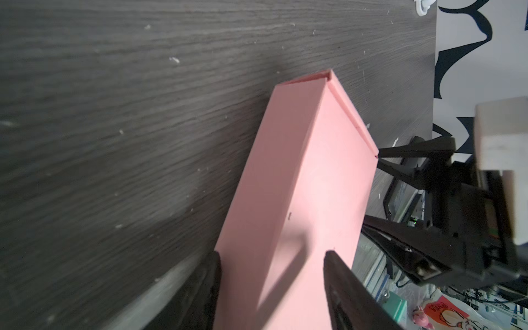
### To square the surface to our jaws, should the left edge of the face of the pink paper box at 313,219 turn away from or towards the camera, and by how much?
turn it 42° away from the camera

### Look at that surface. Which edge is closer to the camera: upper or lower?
upper

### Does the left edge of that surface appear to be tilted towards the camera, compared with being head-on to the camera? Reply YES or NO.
YES

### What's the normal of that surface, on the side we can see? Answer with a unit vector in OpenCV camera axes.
x=0.66, y=0.13, z=-0.74

